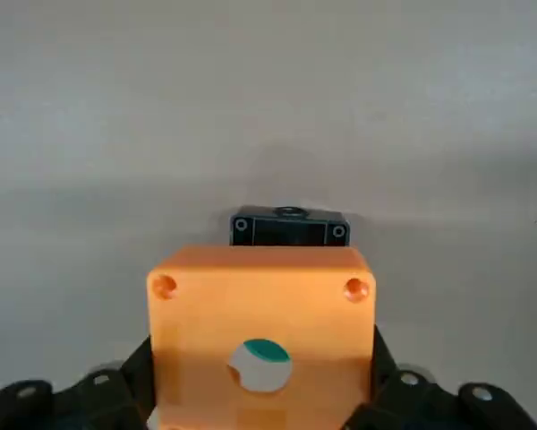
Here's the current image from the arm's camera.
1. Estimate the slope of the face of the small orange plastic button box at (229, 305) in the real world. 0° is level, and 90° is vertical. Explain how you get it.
Normal (right, down, forward): [-0.08, 0.11, -0.99]
Up: [-0.08, 0.18, -0.98]
Result: 4°
